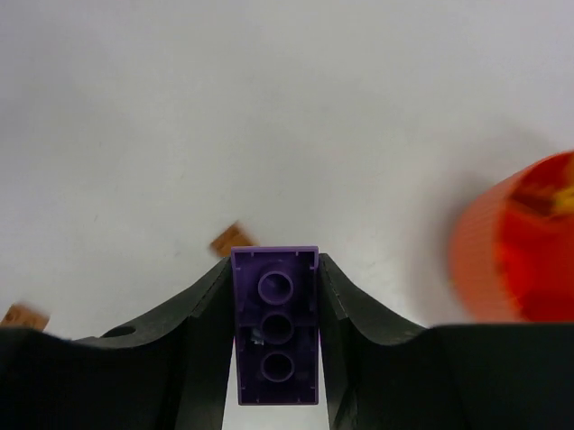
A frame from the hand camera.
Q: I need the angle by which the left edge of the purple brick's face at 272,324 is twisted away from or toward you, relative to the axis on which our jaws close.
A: Toward me by 2°.
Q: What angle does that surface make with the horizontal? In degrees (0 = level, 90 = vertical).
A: 13°.
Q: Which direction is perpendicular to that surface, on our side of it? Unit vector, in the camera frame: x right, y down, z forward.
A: (0.02, 0.01, -1.00)
